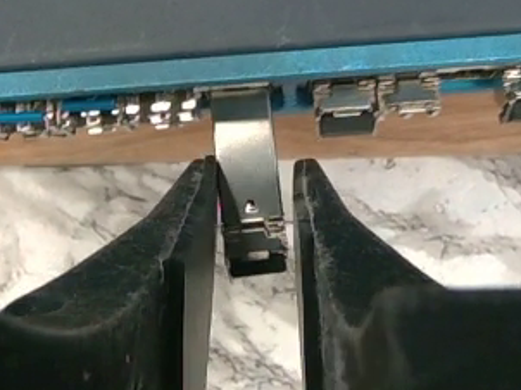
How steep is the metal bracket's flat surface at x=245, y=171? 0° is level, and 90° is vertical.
6 degrees
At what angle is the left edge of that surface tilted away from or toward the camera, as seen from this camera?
6 degrees away from the camera
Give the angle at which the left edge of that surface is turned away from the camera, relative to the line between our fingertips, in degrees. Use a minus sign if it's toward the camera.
2
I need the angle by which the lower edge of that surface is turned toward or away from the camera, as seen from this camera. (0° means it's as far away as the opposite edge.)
1 degree away from the camera
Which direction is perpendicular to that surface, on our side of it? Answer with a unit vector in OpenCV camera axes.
(-0.09, 0.05, -1.00)
